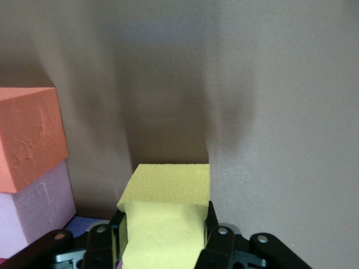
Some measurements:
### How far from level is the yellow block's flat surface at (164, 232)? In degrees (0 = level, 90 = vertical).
6°

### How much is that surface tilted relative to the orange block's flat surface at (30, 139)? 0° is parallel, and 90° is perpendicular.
87°

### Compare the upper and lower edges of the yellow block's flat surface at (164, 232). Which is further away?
Lower

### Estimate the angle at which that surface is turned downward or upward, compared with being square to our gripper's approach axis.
9° down

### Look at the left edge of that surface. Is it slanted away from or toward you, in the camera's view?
Away

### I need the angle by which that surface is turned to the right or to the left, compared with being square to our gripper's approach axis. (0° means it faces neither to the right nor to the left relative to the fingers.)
4° left

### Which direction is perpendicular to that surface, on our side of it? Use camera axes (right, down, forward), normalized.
(-0.07, 0.23, -0.97)

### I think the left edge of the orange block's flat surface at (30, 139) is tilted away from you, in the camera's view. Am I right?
No

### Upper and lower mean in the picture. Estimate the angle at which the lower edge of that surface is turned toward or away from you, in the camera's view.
3° away

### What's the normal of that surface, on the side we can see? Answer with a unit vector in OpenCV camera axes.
(0.99, 0.03, -0.12)

